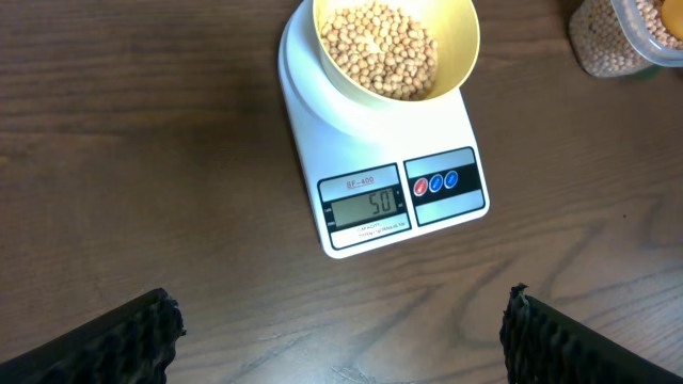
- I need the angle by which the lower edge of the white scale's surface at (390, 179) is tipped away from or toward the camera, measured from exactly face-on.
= 6° toward
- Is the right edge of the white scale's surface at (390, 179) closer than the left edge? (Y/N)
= N
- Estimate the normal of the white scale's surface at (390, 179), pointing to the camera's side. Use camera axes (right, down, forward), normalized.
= [0.25, -0.06, -0.97]
